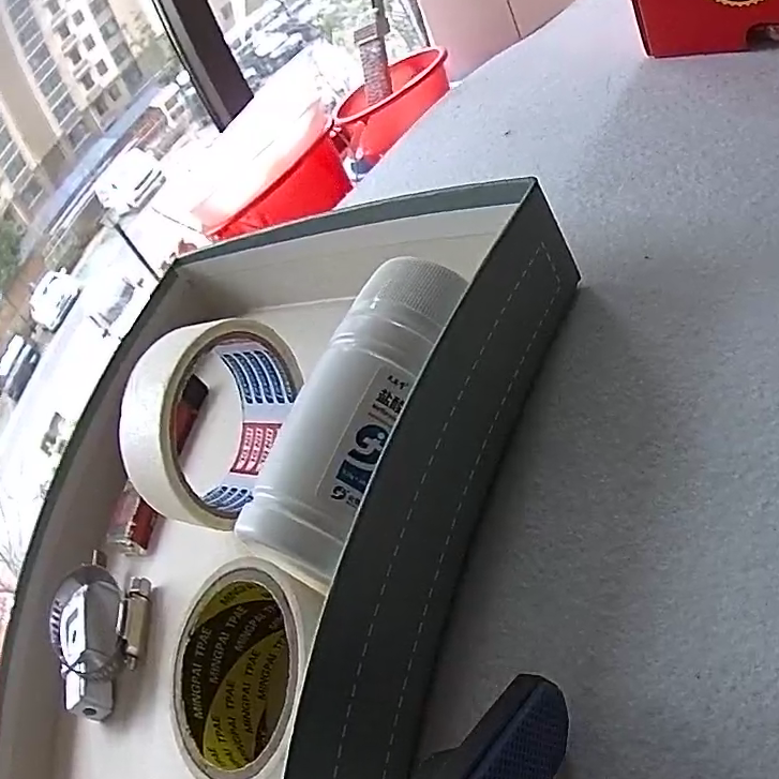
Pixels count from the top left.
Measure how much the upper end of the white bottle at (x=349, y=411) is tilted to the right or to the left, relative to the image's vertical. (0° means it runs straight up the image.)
Right by 26°.
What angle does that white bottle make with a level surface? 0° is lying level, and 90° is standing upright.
1°.
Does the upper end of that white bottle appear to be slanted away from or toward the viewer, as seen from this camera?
Away.
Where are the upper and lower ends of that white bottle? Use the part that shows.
(x=436, y=259) and (x=282, y=573)
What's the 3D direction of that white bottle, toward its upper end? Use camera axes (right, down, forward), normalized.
(0.44, -0.82, 0.37)
